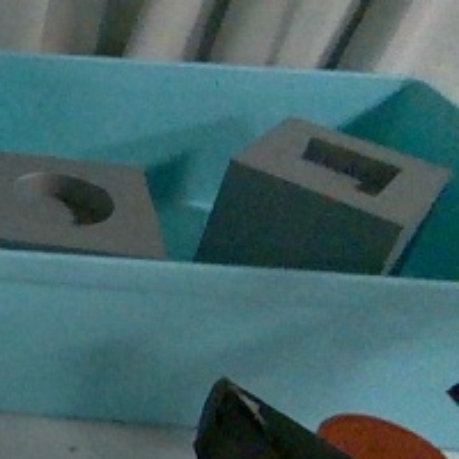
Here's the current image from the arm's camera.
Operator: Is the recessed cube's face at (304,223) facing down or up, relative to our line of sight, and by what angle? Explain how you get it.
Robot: Normal (right, down, forward): x=-0.38, y=0.35, z=-0.86
Result: 22° down
